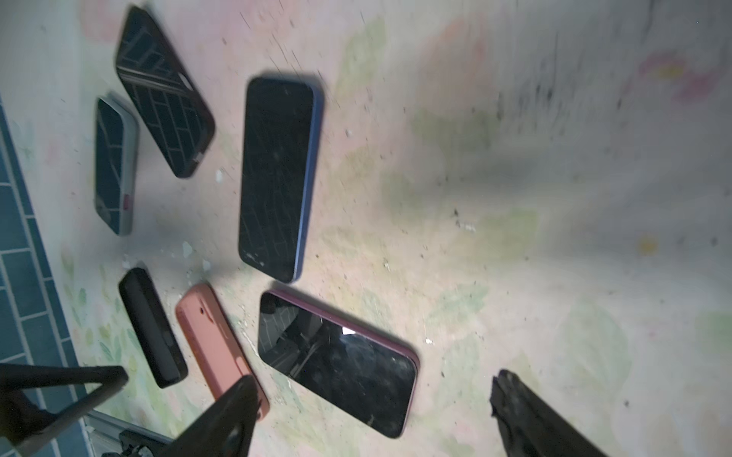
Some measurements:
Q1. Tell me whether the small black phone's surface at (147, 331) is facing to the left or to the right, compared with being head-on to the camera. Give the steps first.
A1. Normal (right, down, forward): (-0.44, 0.17, -0.88)
Result: left

